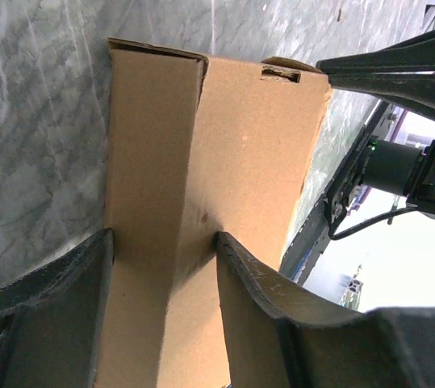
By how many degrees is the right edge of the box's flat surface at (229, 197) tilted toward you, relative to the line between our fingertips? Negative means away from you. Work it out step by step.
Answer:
Normal (right, down, forward): x=0.76, y=0.33, z=-0.56
Line between the fingertips: x=0.99, y=0.01, z=0.11
Result: -44
